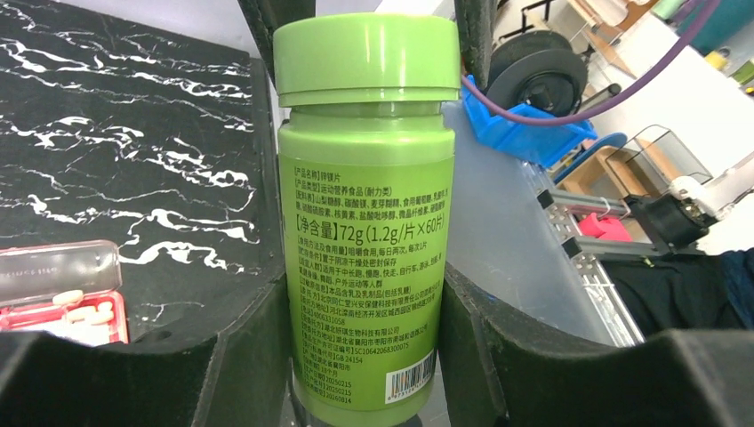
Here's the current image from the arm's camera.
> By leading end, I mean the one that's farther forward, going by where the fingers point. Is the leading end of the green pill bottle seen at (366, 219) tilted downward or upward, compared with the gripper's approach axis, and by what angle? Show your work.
Ends: upper (371, 14); lower (361, 426)
Axis, lower to upper (right, down, forward): x=0.03, y=-0.94, z=-0.34
Fingers: x=-0.01, y=-0.76, z=0.65
Result: 60° up
